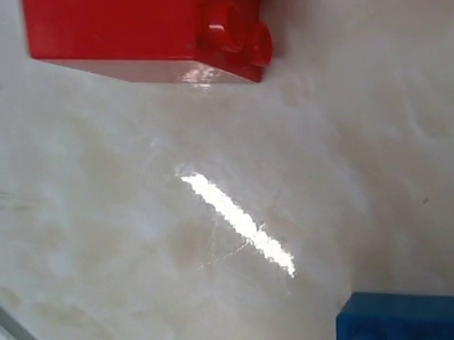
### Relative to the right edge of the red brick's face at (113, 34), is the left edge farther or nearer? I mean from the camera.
Farther

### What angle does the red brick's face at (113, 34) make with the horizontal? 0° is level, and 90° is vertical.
2 degrees

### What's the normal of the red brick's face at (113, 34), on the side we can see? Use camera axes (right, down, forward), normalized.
x=-0.45, y=0.09, z=-0.89

